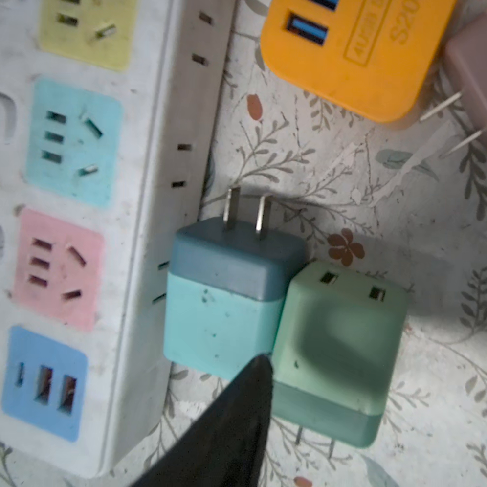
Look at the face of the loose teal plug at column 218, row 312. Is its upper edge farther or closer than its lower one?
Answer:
Closer.
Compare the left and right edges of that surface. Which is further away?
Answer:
Left.
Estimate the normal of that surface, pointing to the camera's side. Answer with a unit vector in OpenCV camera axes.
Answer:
[-0.49, 0.27, -0.83]
